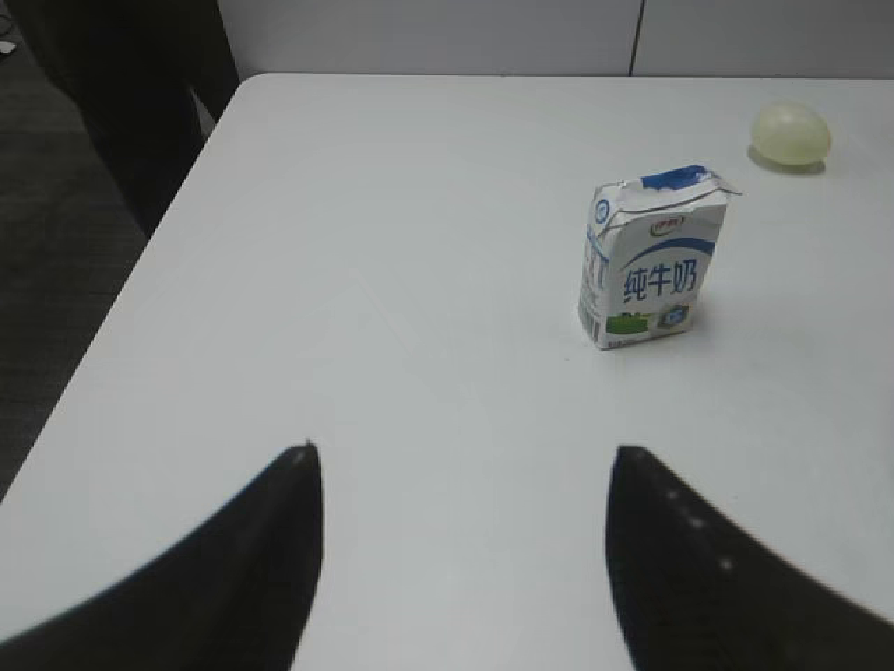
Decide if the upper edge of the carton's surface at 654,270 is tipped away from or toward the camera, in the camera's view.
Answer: toward
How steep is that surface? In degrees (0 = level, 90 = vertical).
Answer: 86°
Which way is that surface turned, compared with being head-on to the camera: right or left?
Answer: right
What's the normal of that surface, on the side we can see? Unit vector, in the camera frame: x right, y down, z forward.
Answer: [0.23, 0.68, -0.69]
